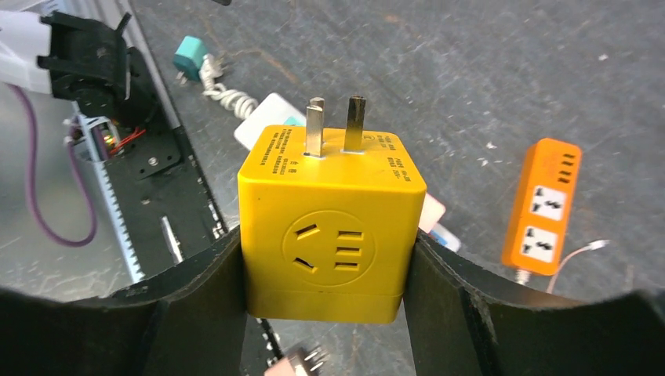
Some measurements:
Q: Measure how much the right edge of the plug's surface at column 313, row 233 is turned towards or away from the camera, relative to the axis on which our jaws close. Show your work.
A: Normal (right, down, forward): (0.02, 0.43, -0.90)
Line between the fingertips: (1.00, 0.00, 0.00)
Result: 1 degree away
